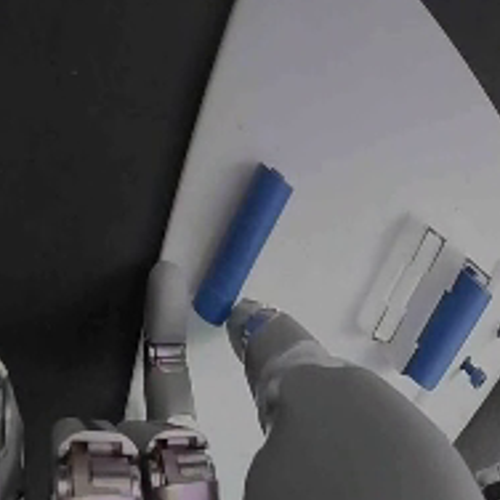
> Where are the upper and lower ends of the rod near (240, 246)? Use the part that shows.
(279, 174) and (203, 319)
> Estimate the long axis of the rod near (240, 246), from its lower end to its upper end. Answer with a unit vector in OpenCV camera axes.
(0.53, -0.79, -0.29)
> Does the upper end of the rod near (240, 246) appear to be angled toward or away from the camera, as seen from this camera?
toward the camera
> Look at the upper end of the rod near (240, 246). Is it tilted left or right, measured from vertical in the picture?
right
